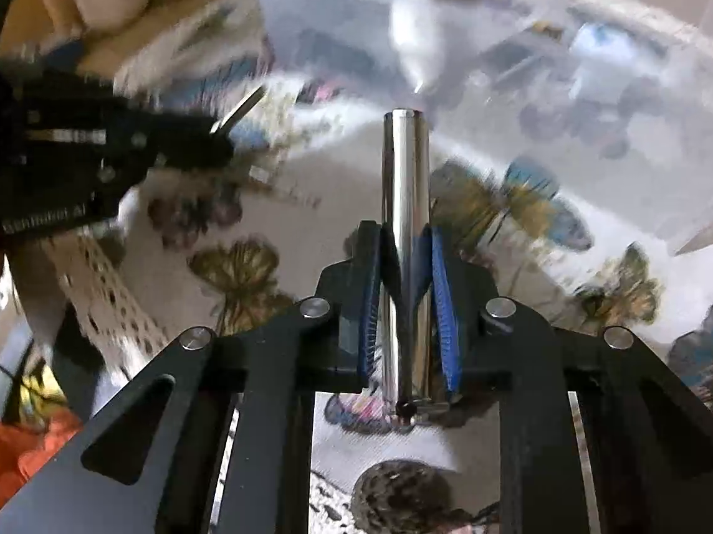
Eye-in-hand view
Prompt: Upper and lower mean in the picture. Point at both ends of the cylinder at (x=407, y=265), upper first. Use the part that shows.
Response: (x=405, y=109) and (x=409, y=419)

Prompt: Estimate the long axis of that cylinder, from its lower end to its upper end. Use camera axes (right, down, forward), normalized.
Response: (0.00, -1.00, -0.07)

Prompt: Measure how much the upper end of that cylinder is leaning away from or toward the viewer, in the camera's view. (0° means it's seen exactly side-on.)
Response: 4 deg toward the viewer.

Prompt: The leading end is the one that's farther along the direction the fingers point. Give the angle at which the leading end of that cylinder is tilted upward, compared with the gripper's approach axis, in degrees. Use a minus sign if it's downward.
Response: 60

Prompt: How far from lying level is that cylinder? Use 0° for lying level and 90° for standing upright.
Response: 26 deg.

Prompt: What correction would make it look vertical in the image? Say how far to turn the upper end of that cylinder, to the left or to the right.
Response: Turn it 1 deg to the right.

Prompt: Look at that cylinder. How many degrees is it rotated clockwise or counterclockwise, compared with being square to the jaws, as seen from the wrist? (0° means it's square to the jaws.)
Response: 1 deg counterclockwise.

